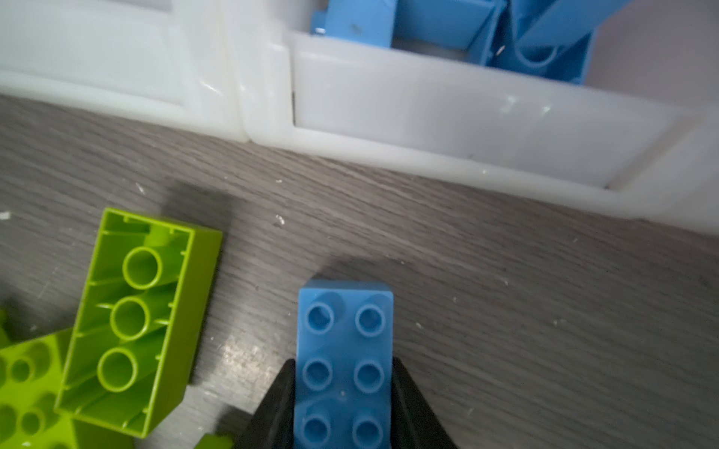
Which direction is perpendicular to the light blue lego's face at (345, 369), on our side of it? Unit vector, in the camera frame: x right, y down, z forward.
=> [0.06, -0.13, -0.99]
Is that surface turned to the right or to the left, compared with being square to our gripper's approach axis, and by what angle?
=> 0 degrees
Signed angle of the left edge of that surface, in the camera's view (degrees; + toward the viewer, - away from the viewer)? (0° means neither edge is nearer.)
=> 1
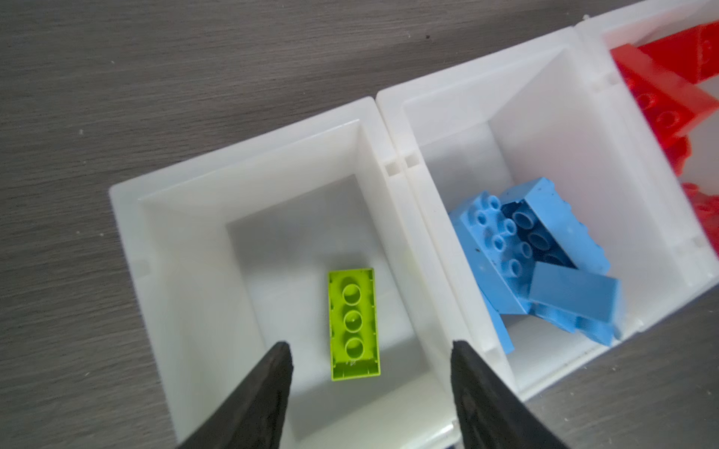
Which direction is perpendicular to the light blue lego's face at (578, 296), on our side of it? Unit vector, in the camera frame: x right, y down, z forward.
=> [-0.69, -0.32, -0.66]
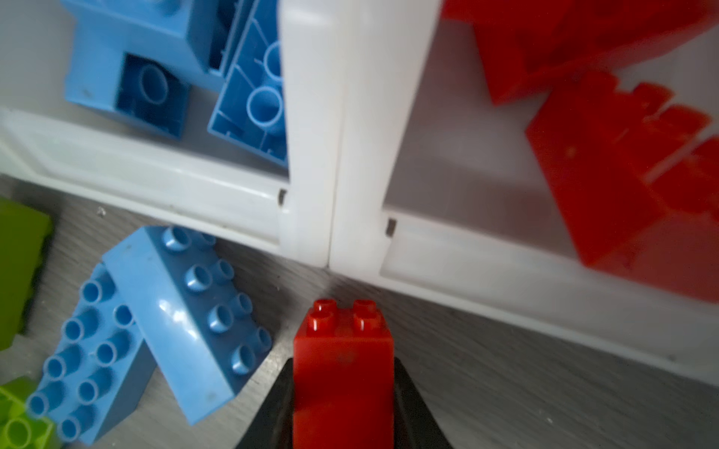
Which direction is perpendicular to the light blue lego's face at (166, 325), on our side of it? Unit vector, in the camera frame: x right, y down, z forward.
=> [-0.04, -0.02, -1.00]
